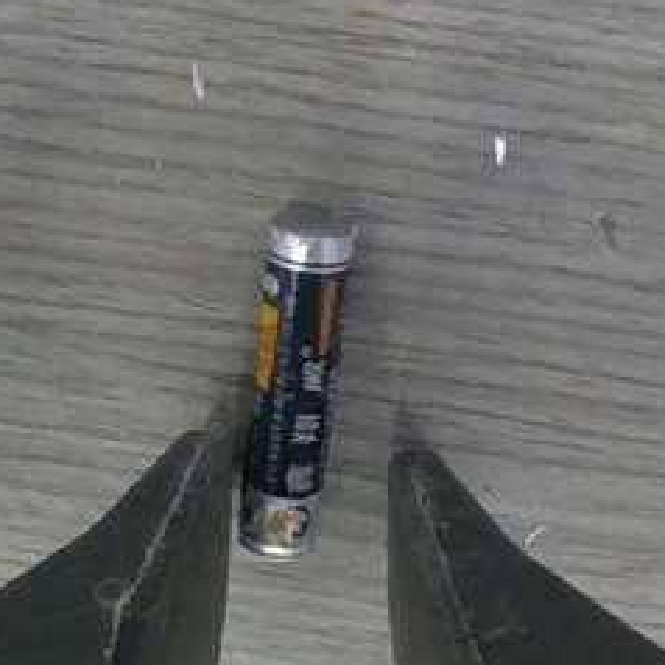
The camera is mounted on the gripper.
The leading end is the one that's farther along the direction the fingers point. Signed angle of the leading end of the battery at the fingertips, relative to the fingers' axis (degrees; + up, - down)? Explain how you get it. Ends: upper 317,203; lower 273,558
Axis, lower to upper (right, down, forward): (0.12, -0.93, -0.35)
Fingers: (0.00, -0.77, 0.64)
Result: 61
